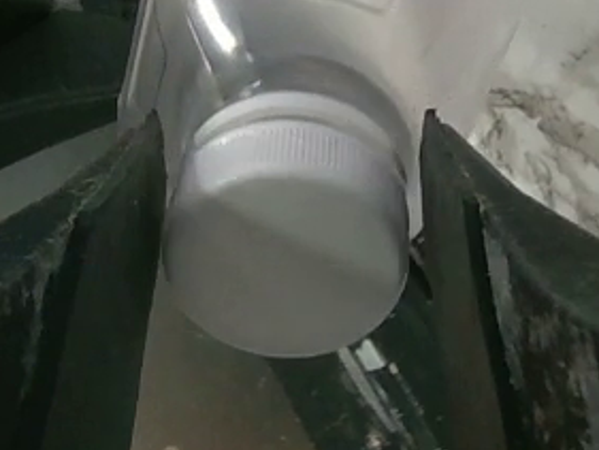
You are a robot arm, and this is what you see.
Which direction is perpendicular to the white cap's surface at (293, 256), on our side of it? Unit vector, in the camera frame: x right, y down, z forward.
(-0.03, 0.54, -0.84)
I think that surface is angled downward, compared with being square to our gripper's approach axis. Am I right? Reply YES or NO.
NO
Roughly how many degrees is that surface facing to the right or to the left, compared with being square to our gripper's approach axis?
0 degrees
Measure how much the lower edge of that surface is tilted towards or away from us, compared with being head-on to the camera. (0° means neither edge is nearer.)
35 degrees away from us
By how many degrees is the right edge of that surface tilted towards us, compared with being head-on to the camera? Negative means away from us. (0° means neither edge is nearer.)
3
